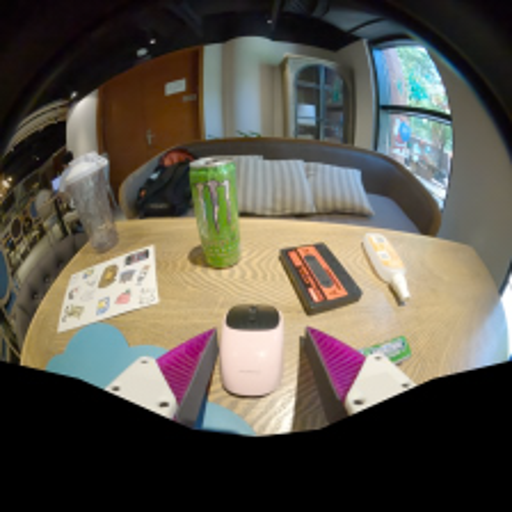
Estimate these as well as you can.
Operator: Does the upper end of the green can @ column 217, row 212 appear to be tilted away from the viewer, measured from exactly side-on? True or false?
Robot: false
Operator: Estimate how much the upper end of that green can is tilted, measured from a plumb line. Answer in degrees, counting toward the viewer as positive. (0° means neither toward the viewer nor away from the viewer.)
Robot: -1
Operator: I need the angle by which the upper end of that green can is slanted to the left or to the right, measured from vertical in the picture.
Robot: to the left by 7°
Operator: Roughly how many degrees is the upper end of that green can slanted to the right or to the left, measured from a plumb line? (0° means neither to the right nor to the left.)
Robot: 0°
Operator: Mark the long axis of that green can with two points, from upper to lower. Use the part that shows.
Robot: column 211, row 157 and column 224, row 267
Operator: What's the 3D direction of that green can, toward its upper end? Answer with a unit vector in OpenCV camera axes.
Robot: [-0.02, -0.81, -0.59]
